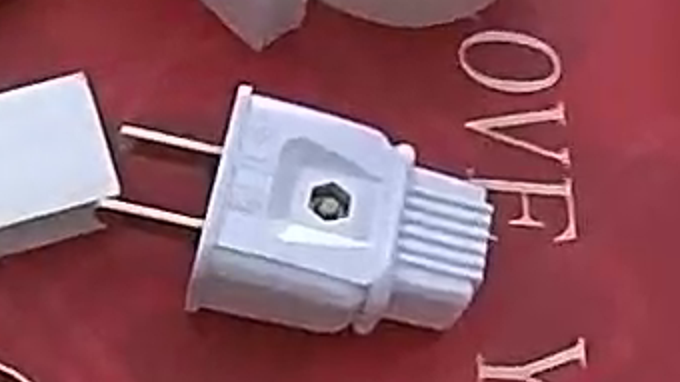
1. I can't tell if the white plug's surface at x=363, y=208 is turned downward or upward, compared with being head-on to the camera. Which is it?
Up
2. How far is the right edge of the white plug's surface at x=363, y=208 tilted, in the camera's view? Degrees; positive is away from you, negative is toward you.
18
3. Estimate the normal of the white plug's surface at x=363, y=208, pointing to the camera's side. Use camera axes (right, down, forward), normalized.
x=0.26, y=-0.43, z=-0.87
